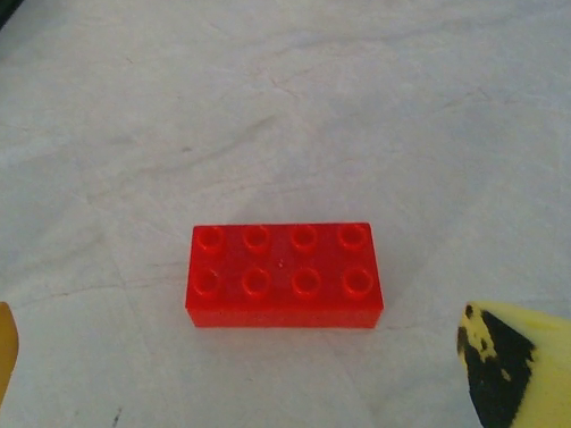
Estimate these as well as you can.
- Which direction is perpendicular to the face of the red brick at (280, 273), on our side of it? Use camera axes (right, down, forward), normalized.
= [-0.05, -0.41, -0.91]
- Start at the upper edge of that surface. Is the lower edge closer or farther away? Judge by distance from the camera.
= Closer.
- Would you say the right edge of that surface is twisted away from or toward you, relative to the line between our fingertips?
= Toward.
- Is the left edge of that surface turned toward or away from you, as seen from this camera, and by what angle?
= Away by 4°.
